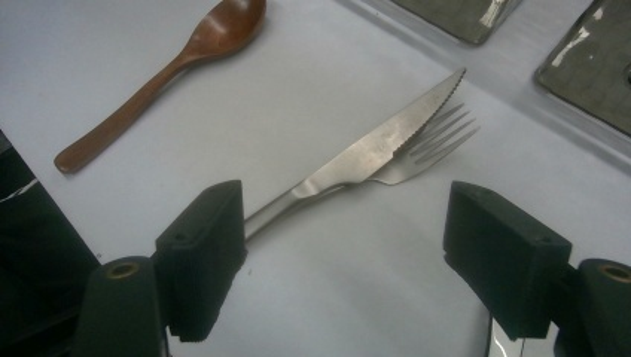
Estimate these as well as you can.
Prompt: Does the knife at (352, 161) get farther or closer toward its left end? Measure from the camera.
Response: closer

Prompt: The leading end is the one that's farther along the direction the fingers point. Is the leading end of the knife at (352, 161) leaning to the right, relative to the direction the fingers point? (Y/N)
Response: Y

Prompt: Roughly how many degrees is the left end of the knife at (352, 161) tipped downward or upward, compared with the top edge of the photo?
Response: 35° down

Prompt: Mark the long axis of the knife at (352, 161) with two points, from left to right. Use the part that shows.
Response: (244, 235) and (472, 79)

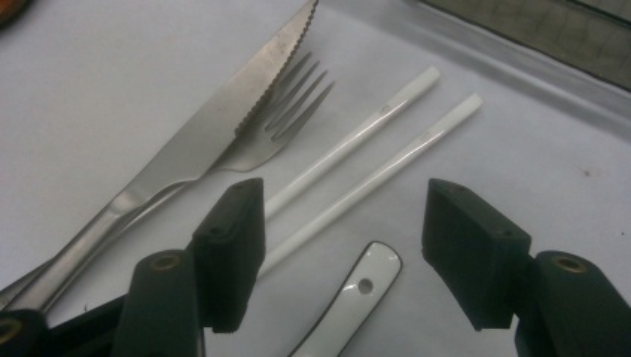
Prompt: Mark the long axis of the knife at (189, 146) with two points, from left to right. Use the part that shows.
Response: (19, 315) and (325, 12)

